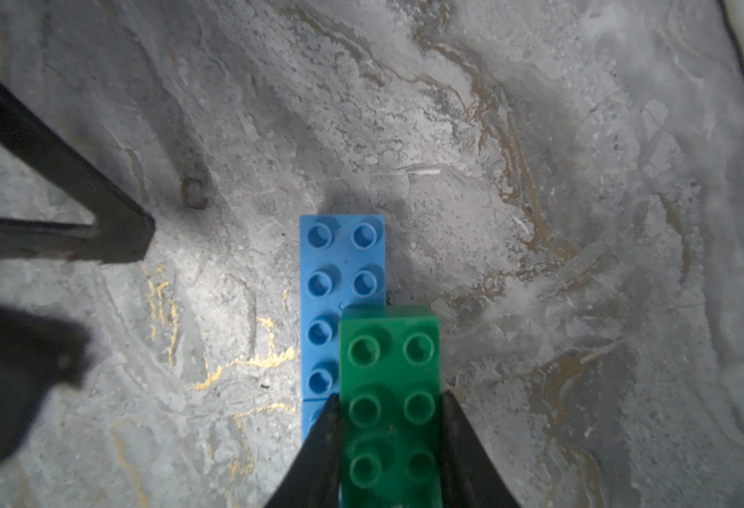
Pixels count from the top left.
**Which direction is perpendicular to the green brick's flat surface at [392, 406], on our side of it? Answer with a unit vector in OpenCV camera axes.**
(0.03, 0.00, -1.00)

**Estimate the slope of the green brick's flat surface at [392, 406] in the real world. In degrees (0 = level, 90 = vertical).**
4°.

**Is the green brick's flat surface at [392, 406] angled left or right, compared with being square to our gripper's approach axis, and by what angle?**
8° right.

